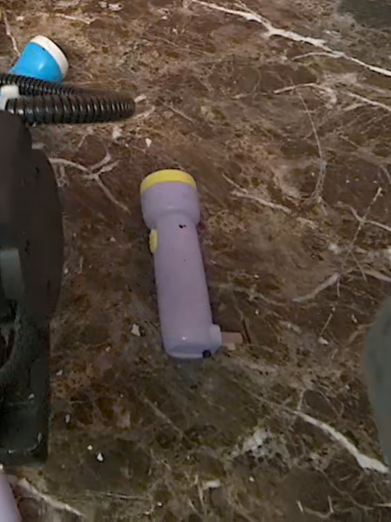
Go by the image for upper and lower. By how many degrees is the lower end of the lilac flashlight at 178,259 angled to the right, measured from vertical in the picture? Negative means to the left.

7

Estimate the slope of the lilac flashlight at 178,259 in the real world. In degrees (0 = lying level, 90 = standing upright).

5 deg.

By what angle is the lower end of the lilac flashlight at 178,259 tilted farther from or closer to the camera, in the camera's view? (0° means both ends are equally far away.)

Closer by 23 deg.

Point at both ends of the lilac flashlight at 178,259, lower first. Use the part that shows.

191,358 and 166,170

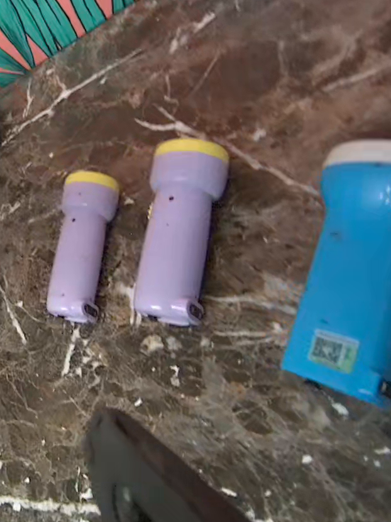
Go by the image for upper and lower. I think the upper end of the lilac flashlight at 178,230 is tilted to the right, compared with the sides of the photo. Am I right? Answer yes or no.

Yes.

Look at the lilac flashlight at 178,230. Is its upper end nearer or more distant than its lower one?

More distant.

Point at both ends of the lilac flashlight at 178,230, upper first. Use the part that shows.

194,139 and 162,321

